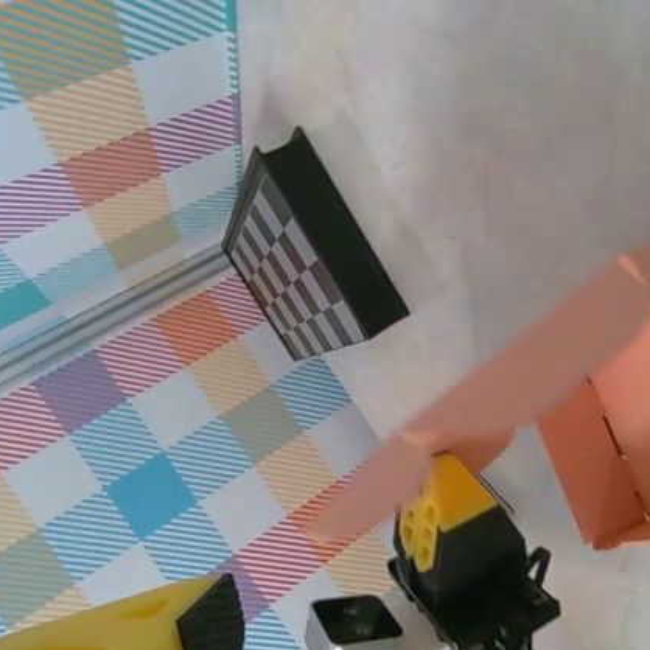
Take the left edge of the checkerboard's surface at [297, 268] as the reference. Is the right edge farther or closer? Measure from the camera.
Closer

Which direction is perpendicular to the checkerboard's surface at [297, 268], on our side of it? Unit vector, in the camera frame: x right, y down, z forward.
[-0.82, 0.51, -0.25]

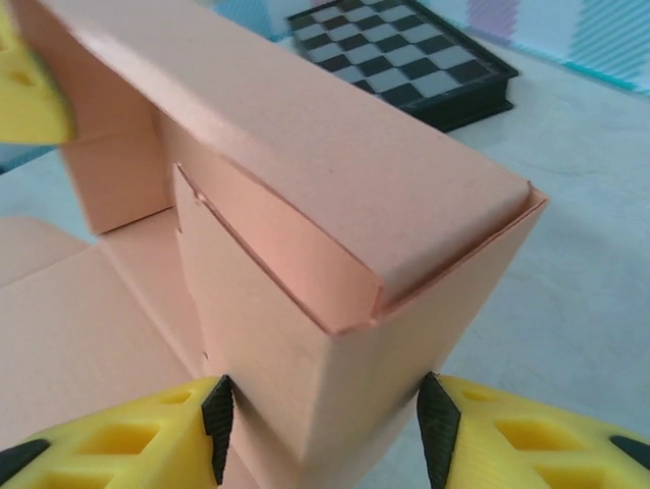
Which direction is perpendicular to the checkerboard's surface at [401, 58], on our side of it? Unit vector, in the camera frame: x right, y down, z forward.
[-0.21, -0.62, -0.76]

